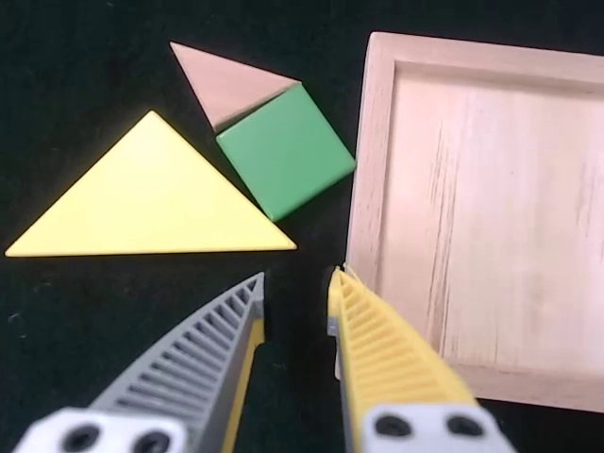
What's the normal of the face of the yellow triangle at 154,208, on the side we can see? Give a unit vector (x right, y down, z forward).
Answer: [-0.01, -0.14, -0.99]
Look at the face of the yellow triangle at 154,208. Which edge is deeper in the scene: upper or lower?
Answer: upper
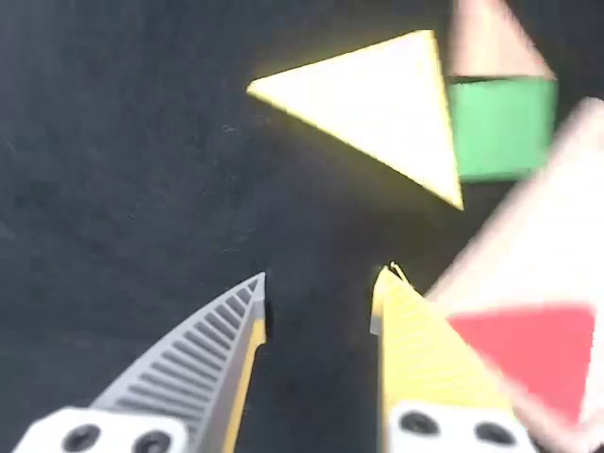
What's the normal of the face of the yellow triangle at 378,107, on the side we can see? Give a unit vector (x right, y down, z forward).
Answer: [0.04, 0.22, -0.97]
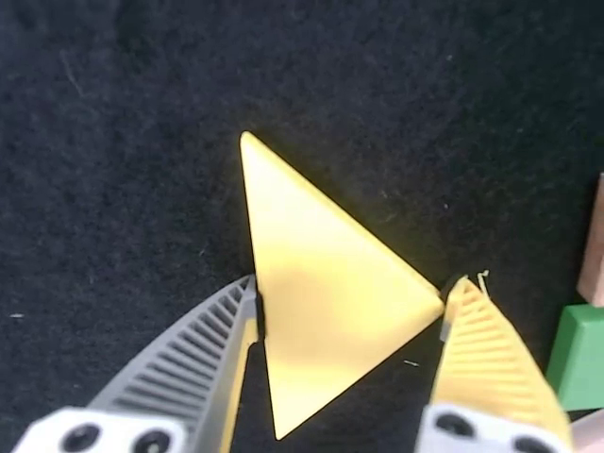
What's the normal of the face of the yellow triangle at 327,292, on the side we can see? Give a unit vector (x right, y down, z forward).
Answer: [-0.06, 0.42, -0.90]
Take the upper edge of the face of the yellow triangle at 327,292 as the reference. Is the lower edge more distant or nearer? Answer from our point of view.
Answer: more distant
